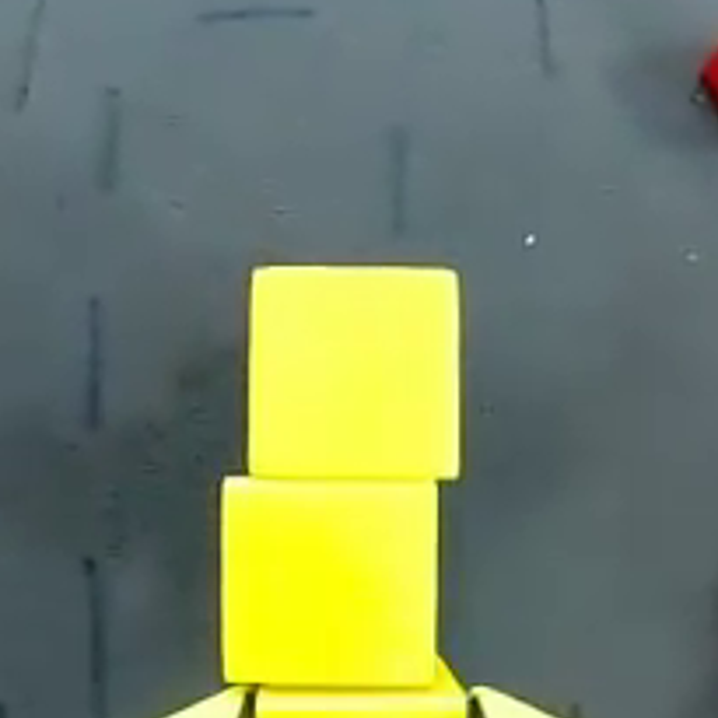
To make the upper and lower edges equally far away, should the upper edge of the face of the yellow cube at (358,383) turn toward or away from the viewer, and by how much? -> turn it 7° toward the viewer
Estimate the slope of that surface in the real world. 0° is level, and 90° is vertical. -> 0°
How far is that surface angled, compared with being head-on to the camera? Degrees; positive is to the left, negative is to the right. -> -1
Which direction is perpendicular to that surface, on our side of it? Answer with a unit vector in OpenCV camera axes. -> x=0.02, y=-0.15, z=-0.99
